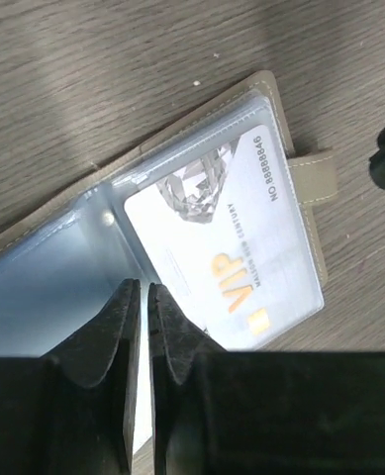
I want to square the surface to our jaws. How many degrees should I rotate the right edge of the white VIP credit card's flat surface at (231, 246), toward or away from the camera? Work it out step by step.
Normal (right, down, forward): [0.47, 0.34, -0.82]
Line between the fingertips: [0.99, 0.00, 0.10]
Result: Turn it 23 deg toward the camera.
